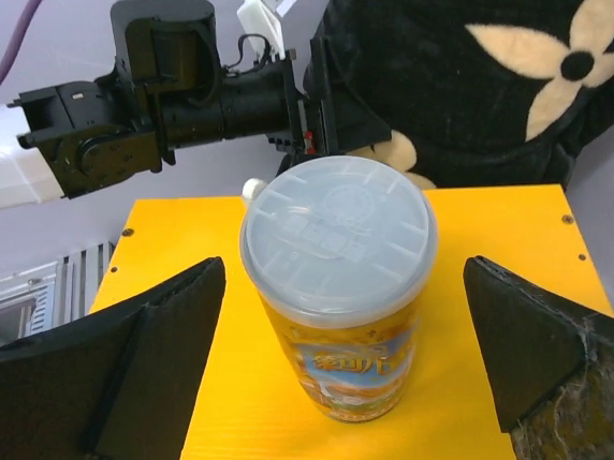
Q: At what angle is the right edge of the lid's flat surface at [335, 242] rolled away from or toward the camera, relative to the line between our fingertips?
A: 2° toward
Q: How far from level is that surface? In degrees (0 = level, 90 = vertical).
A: 1°
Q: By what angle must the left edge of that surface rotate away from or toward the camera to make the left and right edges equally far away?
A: Turn it 4° toward the camera
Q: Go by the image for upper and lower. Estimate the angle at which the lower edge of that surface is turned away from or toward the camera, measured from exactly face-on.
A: 32° toward
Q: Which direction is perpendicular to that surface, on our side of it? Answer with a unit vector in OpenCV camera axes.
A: (-0.12, -0.56, -0.82)
